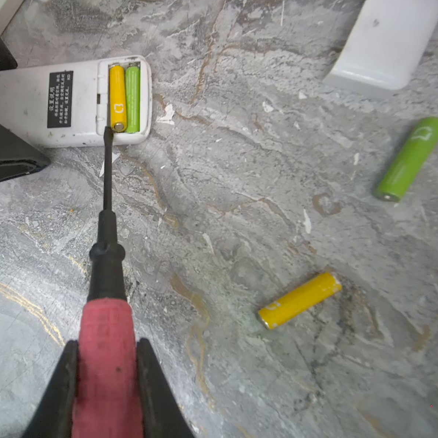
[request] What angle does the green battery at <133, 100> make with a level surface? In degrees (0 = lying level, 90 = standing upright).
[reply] 6°
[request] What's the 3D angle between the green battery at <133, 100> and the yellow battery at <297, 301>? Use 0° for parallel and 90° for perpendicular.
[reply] 57°
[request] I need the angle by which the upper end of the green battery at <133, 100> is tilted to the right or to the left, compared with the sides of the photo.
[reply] left by 1°
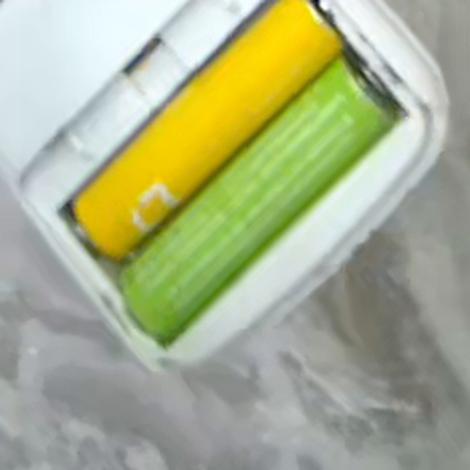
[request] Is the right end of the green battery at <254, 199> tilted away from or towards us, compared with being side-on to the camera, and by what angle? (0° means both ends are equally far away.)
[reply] towards by 19°
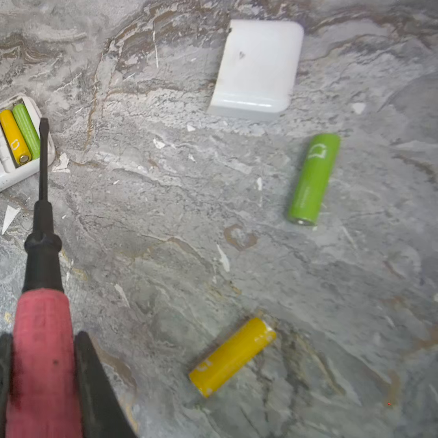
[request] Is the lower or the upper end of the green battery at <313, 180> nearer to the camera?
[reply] lower
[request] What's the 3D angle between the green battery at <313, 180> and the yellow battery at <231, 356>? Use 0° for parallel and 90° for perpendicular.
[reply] 26°
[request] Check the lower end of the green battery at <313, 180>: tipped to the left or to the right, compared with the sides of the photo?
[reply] left
